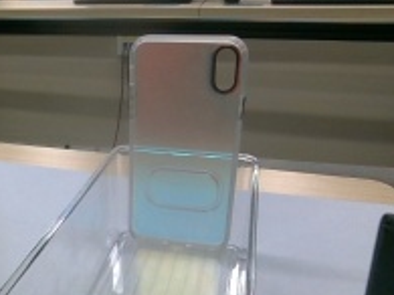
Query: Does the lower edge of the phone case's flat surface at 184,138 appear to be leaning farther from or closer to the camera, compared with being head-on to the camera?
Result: farther from the camera
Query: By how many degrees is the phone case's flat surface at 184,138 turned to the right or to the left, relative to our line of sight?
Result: 6° to the left
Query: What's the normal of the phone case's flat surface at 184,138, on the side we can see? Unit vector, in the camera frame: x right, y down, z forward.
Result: [-0.08, 0.31, -0.95]
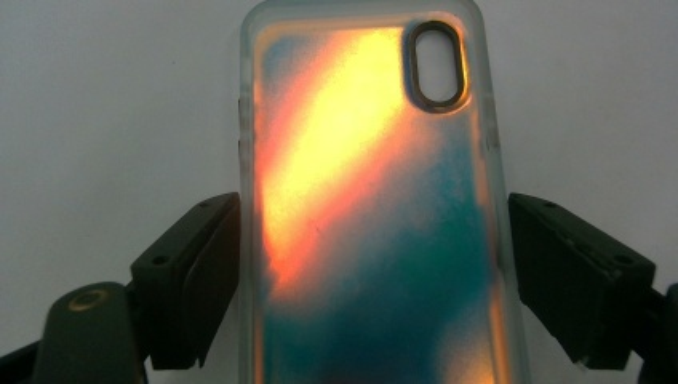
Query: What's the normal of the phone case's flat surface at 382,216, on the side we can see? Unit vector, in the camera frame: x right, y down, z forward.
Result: [-0.04, -0.10, -0.99]
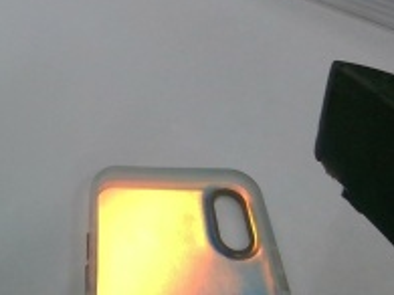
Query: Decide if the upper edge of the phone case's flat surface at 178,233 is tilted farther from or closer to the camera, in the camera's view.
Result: farther from the camera
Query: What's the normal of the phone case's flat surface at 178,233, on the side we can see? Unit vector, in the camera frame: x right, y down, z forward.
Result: [0.21, -0.61, -0.77]
